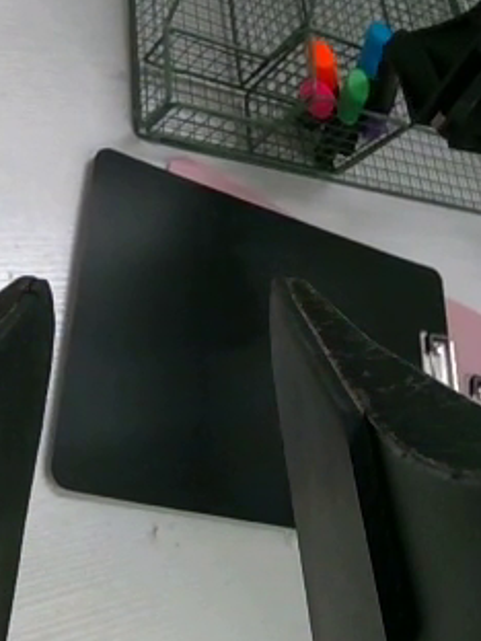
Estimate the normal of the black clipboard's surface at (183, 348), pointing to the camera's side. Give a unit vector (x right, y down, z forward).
[0.55, -0.32, -0.77]

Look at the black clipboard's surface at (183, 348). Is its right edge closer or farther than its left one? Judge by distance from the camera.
Farther.

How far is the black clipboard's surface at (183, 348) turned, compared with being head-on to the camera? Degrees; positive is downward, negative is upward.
-19

